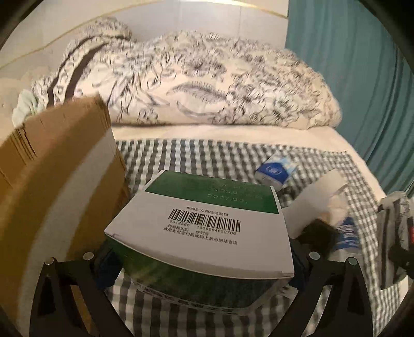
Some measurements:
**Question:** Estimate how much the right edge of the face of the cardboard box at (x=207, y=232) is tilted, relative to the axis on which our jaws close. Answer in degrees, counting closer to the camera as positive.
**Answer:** -2

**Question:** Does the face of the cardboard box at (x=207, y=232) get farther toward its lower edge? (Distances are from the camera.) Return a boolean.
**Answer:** False

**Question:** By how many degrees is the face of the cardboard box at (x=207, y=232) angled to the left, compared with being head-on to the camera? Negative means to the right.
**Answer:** -5

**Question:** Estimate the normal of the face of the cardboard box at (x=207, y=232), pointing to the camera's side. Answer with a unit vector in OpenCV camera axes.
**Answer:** (0.06, -0.88, -0.47)

